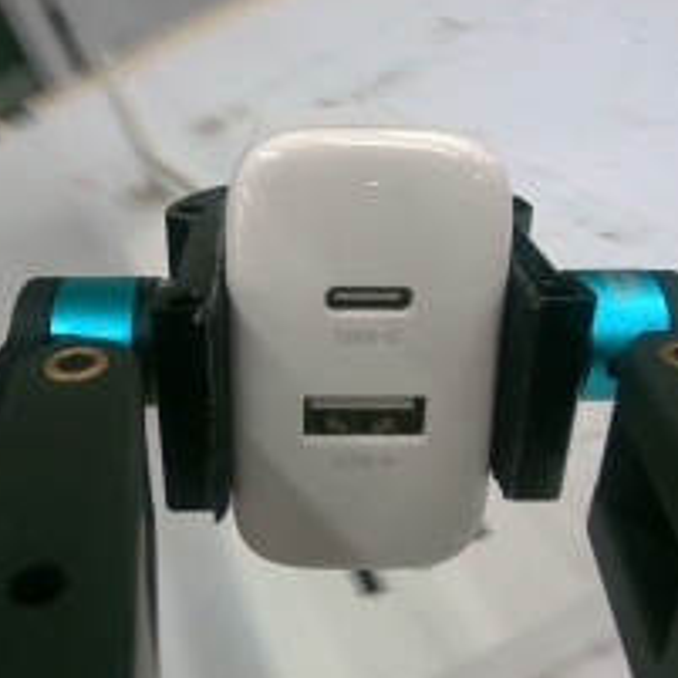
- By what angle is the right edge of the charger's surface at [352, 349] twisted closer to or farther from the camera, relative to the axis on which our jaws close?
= closer to the camera by 2°
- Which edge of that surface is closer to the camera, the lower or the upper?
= the upper edge
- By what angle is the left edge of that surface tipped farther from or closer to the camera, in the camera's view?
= closer to the camera by 3°
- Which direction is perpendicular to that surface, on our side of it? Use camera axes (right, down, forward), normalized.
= (0.04, 0.30, -0.95)
